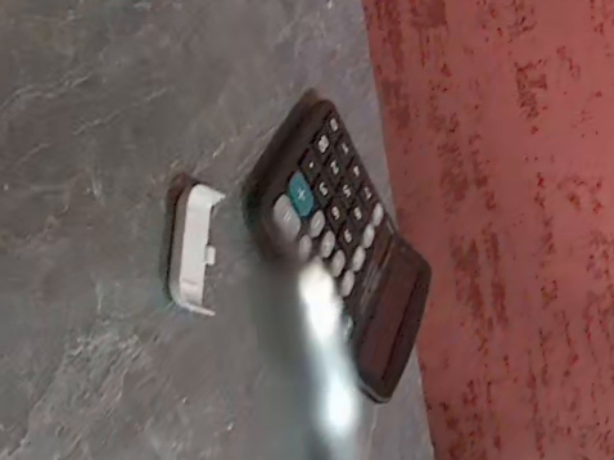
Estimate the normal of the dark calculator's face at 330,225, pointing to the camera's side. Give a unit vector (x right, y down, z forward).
(0.81, -0.20, -0.55)
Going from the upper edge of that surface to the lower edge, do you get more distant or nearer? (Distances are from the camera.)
nearer
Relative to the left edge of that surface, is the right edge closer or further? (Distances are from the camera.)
further
